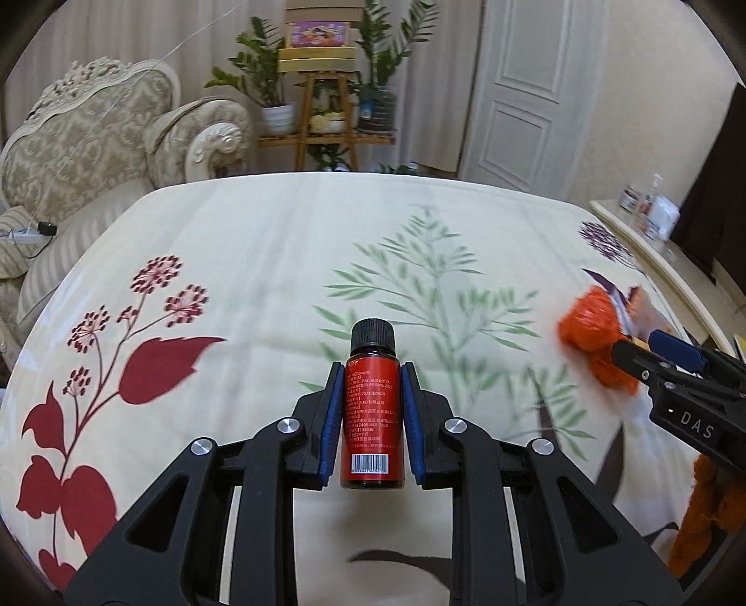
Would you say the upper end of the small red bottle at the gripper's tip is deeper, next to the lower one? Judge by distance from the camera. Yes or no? yes
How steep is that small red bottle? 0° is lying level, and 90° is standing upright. 5 degrees
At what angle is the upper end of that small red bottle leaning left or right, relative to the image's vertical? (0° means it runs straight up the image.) right by 1 degree
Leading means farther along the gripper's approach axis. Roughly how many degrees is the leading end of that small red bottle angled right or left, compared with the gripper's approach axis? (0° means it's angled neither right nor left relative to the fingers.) right by 1 degree
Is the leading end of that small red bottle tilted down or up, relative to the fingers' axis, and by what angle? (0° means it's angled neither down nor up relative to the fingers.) up by 36 degrees
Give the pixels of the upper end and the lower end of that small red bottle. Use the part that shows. x=373, y=319 and x=370, y=488
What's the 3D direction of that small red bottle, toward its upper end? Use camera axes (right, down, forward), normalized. (0.02, -0.78, 0.62)
